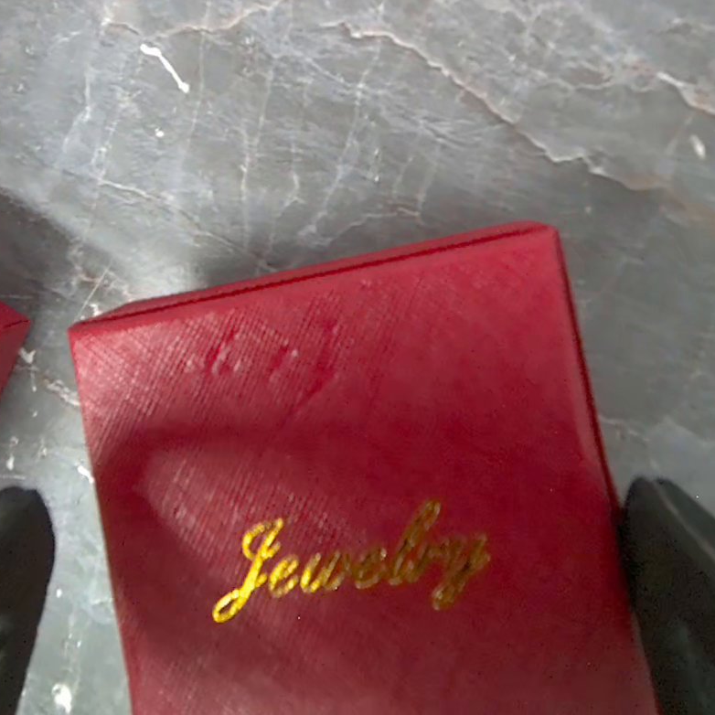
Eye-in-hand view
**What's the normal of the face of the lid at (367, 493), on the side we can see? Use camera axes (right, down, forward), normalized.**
x=-0.10, y=0.21, z=-0.97

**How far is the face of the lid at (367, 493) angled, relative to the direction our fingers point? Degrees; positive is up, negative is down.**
30

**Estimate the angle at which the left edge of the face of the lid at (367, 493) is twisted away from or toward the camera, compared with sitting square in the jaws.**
away by 7 degrees

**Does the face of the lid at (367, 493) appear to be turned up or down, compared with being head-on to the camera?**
down

